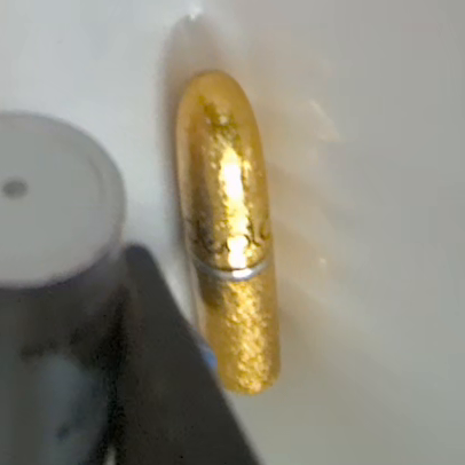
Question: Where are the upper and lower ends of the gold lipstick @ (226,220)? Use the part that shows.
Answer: (206,70) and (249,393)

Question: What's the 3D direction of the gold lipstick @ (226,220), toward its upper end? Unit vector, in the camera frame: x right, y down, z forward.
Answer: x=-0.07, y=-0.74, z=-0.66

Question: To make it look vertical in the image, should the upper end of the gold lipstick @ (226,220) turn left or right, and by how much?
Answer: turn it right by 8 degrees

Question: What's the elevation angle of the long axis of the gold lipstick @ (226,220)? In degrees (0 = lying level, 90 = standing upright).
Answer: 0 degrees

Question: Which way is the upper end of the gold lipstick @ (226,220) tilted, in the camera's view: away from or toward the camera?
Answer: toward

